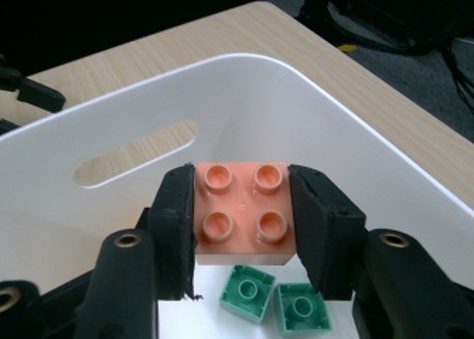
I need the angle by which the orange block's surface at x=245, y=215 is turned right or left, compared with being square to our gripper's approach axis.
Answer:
3° left.
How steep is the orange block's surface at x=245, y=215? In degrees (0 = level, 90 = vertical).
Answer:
10°.
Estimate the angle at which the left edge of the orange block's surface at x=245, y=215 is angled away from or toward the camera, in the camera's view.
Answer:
4° toward.
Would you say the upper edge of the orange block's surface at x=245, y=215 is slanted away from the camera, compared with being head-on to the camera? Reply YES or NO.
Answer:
YES
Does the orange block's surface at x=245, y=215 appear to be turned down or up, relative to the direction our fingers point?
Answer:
Up.
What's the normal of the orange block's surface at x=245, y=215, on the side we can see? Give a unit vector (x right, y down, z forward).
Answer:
x=0.04, y=-0.43, z=-0.90
